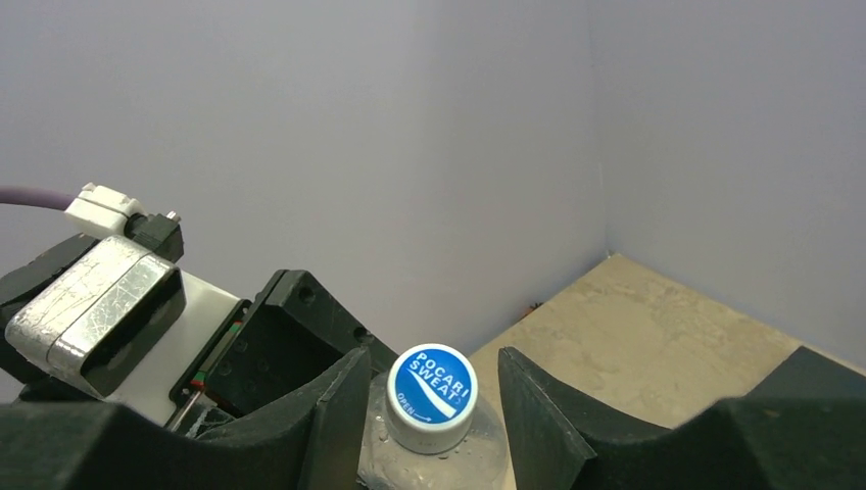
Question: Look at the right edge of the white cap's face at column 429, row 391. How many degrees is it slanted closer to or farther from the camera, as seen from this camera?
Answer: 2° farther.

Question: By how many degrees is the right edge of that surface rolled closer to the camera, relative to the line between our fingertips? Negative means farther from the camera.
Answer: -3

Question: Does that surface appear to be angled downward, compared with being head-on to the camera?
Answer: No.

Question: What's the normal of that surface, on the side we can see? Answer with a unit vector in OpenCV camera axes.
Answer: x=0.04, y=-0.59, z=-0.81

